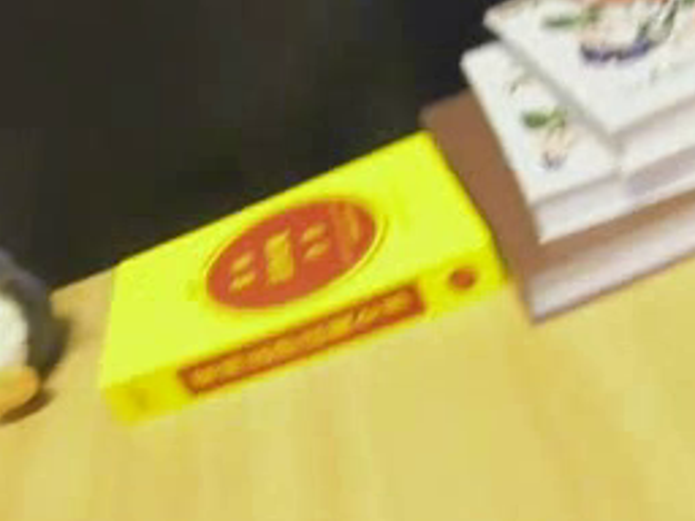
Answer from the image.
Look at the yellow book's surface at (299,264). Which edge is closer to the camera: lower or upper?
the lower edge
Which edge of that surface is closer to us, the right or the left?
the right edge
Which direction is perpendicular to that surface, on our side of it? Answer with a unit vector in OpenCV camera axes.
(-0.37, -0.76, -0.53)
